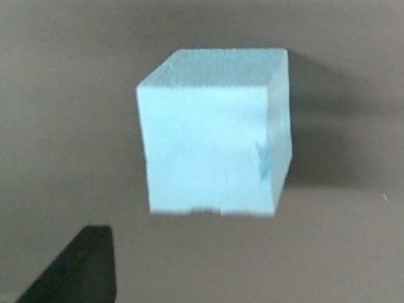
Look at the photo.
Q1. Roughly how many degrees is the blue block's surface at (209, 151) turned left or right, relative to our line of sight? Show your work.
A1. Normal (right, down, forward): x=-0.25, y=0.40, z=-0.88
Result: left by 15 degrees

